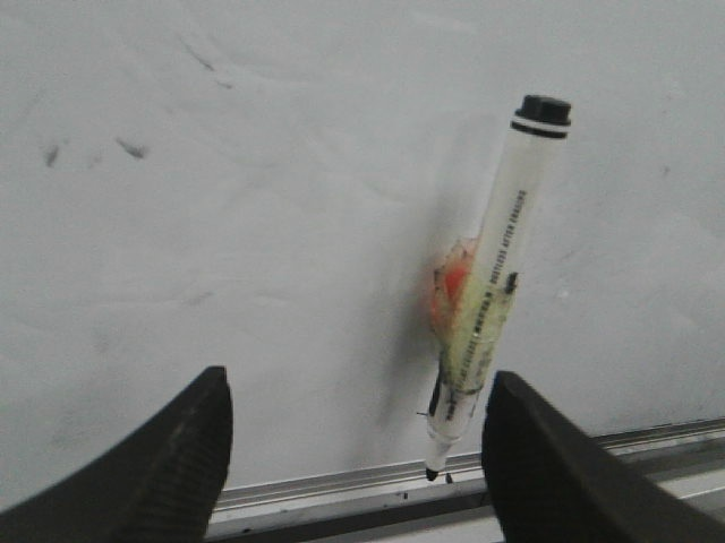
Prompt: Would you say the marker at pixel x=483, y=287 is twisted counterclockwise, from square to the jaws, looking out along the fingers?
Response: No

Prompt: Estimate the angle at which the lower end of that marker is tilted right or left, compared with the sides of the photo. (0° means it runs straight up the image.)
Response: 16 degrees left

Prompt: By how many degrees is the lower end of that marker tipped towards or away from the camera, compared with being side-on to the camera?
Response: 24 degrees away from the camera

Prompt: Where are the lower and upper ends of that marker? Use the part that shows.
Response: x=427, y=479 and x=539, y=95

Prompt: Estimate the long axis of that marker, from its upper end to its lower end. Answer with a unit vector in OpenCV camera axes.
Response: (-0.19, 0.90, 0.39)

